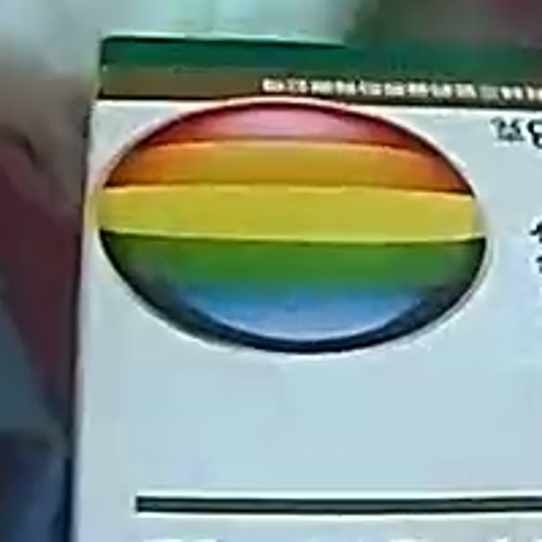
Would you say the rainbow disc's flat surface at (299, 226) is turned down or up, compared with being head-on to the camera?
Up
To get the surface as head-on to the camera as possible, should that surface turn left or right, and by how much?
Turn it 8 deg left
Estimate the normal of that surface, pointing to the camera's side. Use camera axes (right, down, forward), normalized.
(0.08, -0.74, -0.66)
